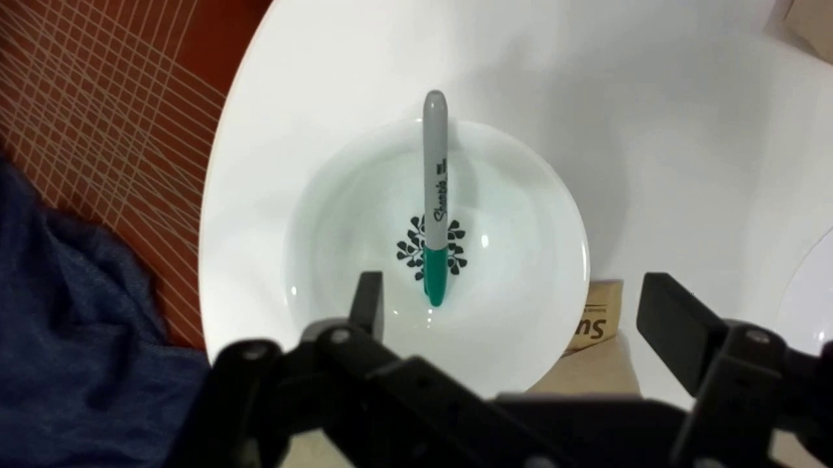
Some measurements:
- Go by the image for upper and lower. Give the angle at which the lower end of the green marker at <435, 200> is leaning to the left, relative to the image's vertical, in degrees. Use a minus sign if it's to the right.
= 0
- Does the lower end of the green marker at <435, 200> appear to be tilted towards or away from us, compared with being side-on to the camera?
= away
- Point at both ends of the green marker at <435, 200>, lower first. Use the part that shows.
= <435, 306> and <435, 90>
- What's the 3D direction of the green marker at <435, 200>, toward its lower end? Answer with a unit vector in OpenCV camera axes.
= x=0.03, y=0.75, z=0.66
